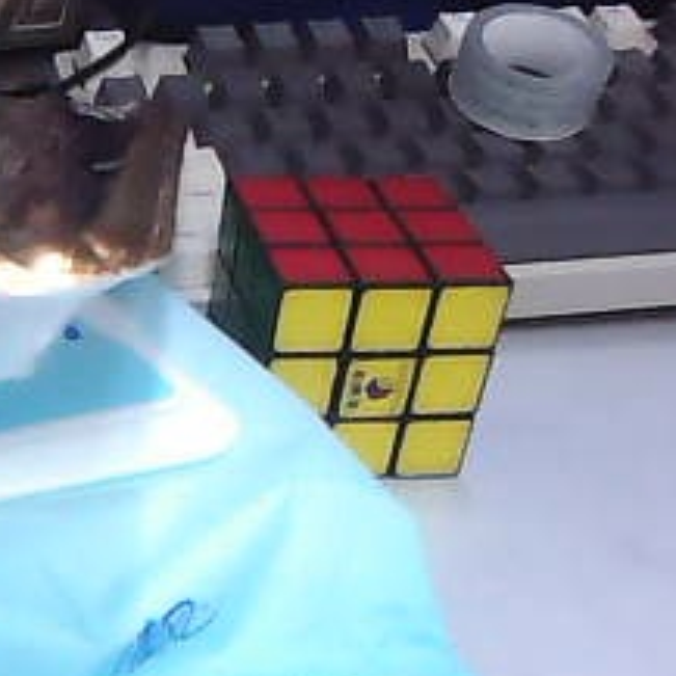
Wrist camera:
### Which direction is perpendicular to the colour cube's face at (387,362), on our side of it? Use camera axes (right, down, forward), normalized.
[0.22, 0.53, -0.82]

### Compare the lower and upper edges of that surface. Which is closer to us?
Upper

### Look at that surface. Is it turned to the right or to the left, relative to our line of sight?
Right

